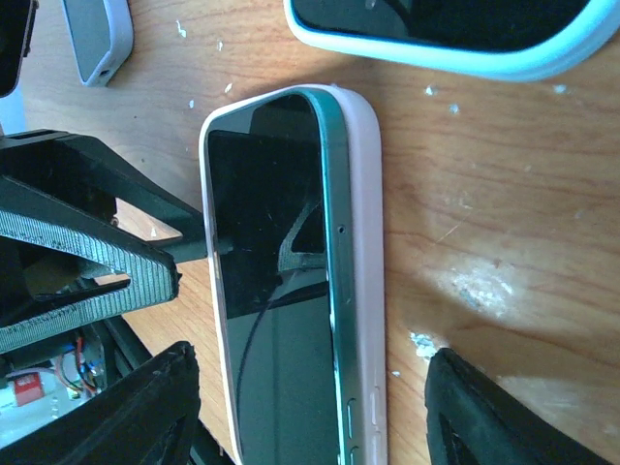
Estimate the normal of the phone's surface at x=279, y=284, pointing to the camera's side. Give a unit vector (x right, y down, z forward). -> (-0.76, 0.19, -0.62)
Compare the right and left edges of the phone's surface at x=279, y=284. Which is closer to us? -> Right
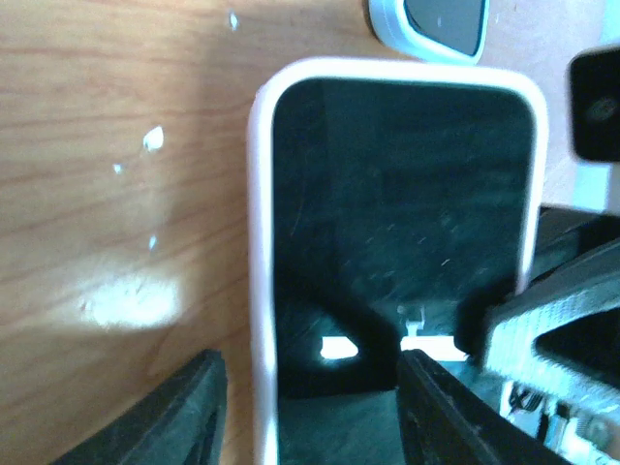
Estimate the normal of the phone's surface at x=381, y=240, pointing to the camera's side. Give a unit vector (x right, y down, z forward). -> (0.28, 0.21, -0.94)
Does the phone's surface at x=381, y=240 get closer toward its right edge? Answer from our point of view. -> Nope
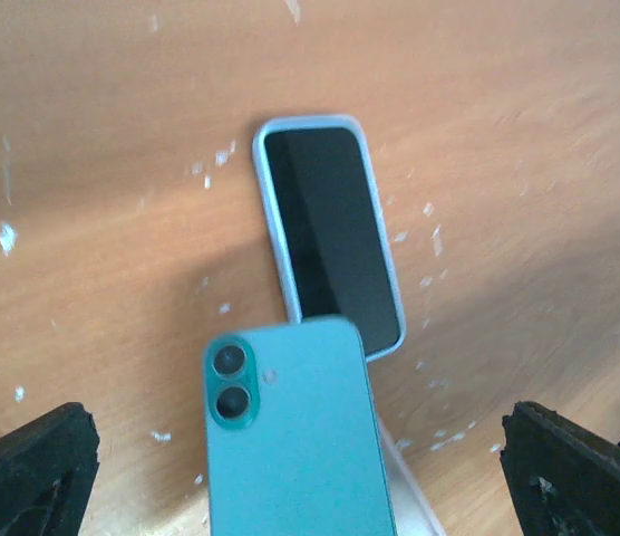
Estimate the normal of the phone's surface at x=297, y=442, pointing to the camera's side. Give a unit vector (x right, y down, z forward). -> (-0.05, -0.37, -0.93)
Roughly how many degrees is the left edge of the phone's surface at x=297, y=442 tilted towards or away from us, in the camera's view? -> Away by 5°
